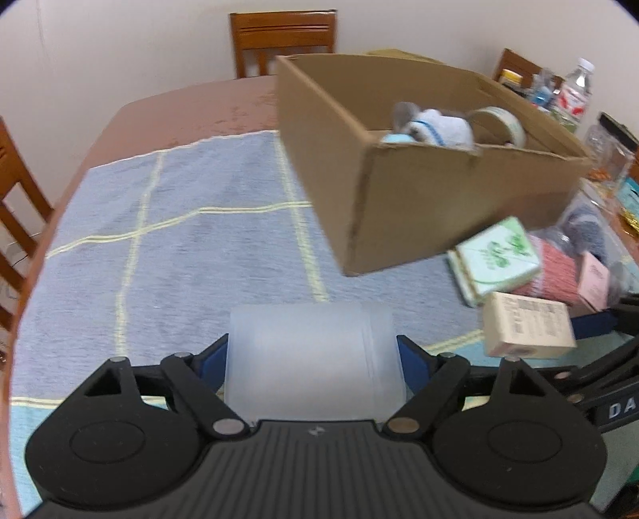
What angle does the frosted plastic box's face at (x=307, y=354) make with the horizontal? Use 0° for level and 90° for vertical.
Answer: 6 deg
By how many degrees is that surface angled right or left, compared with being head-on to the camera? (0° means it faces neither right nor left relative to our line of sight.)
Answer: 4 deg right
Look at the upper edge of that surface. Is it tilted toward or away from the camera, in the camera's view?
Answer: Away
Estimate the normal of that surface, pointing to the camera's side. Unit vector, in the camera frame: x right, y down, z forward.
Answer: (0.10, -0.72, -0.69)
